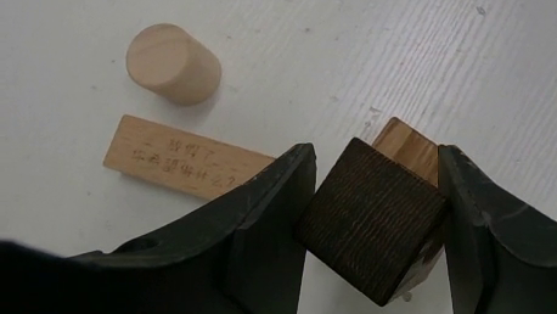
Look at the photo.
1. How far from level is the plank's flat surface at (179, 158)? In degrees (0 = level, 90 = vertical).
0°
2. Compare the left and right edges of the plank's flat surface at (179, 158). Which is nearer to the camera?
the right edge
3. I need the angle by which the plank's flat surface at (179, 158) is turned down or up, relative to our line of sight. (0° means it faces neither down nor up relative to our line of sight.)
10° up
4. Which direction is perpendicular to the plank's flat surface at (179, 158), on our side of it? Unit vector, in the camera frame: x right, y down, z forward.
[-0.31, -0.14, -0.94]
